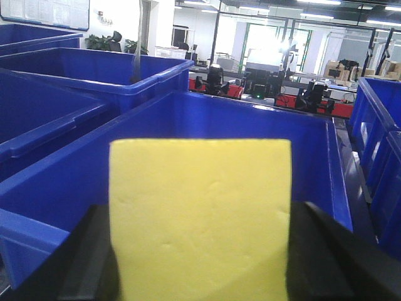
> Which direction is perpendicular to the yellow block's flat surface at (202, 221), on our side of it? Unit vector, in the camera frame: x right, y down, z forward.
[0.03, 0.04, -1.00]
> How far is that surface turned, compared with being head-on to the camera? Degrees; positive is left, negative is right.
-2
